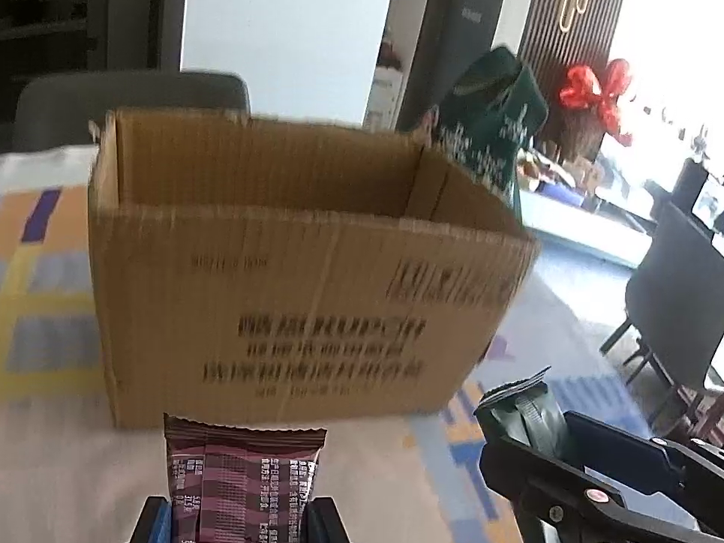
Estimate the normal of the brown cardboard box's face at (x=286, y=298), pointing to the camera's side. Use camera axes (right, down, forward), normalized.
(0.32, 0.60, -0.73)
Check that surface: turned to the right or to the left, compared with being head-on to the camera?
to the right
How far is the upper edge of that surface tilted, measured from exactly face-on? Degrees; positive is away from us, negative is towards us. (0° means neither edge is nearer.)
-41
